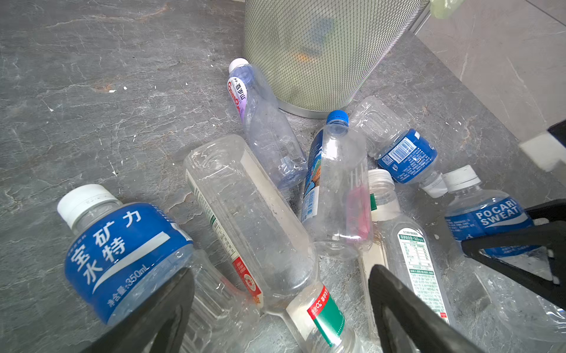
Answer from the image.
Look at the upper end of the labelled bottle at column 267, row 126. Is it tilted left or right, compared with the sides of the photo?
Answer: Left
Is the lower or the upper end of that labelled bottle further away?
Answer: The upper end
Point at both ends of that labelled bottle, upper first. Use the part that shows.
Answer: column 233, row 60 and column 296, row 185
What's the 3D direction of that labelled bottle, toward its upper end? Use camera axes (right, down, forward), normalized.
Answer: [-0.44, -0.84, 0.31]
